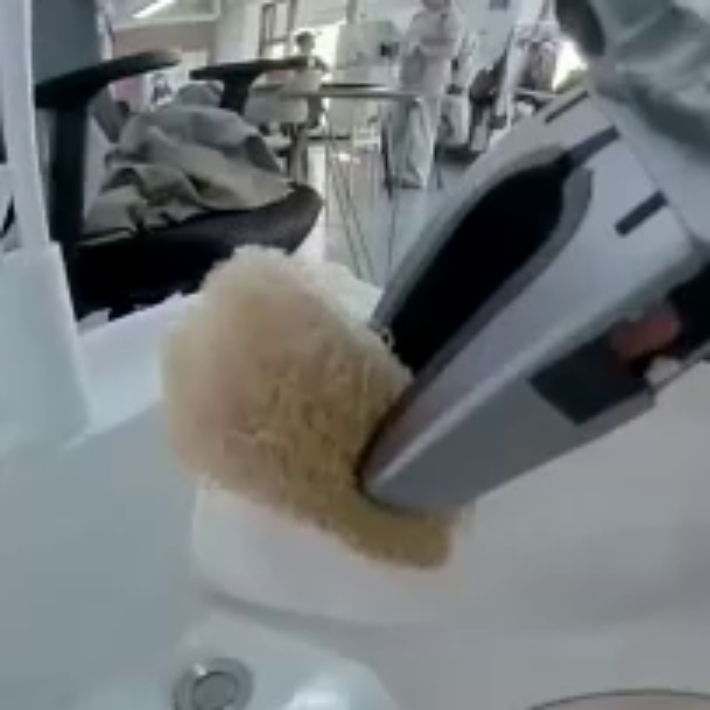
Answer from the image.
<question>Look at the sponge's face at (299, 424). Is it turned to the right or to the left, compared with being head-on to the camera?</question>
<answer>to the right</answer>
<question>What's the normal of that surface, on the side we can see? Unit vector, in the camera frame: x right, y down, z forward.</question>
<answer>(0.50, 0.03, -0.87)</answer>
